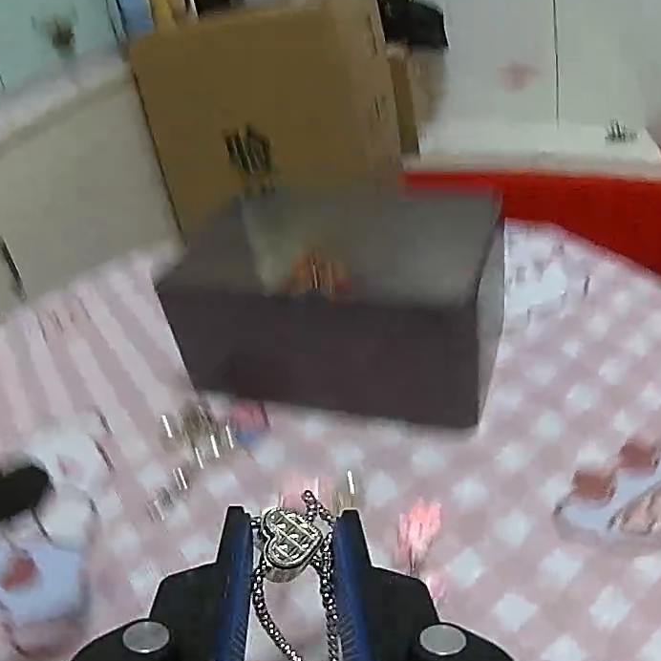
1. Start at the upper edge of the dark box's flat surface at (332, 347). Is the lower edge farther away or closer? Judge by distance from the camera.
Farther away
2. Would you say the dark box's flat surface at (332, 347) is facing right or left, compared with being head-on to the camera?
Left
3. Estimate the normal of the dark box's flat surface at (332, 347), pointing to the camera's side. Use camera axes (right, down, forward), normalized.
x=-0.34, y=0.59, z=-0.73
